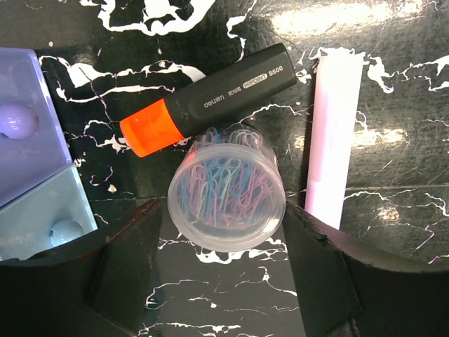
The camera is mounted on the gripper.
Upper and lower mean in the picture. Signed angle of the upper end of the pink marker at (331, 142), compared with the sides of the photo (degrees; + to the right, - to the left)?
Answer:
6
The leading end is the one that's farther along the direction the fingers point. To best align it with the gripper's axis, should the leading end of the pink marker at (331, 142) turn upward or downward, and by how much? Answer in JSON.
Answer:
{"turn": "down", "degrees": 65}
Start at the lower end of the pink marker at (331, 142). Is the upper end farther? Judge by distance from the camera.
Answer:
No
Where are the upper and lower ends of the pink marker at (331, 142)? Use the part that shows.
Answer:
(340, 53) and (321, 226)
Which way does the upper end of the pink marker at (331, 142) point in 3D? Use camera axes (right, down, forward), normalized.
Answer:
x=-0.06, y=-0.91, z=-0.41
